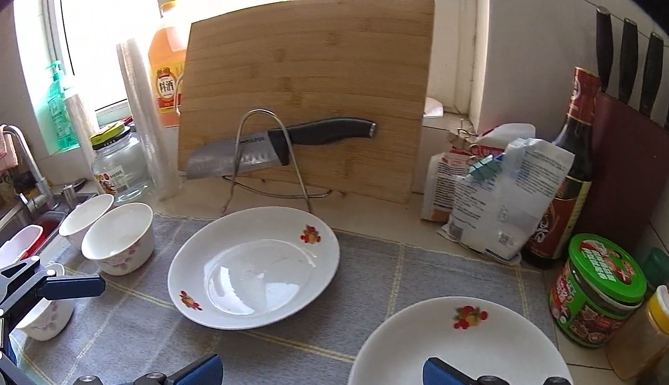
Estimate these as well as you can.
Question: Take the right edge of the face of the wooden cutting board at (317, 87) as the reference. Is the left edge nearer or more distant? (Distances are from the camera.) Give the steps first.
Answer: Normal (right, down, forward): [-0.36, 0.12, -0.93]
Result: more distant

